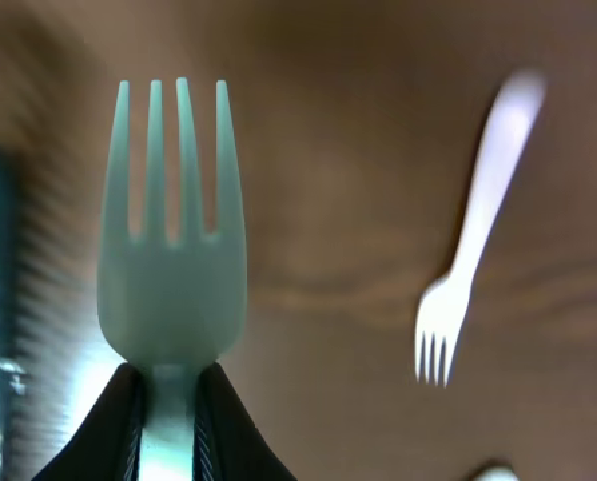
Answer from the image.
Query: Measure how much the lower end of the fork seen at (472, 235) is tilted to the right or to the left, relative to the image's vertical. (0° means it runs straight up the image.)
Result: left by 20°
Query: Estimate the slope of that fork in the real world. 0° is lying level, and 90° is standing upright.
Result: 1°
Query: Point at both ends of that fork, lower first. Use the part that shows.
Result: (420, 381) and (530, 71)
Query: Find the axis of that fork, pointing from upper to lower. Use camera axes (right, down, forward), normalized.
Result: [-0.28, 0.96, 0.05]
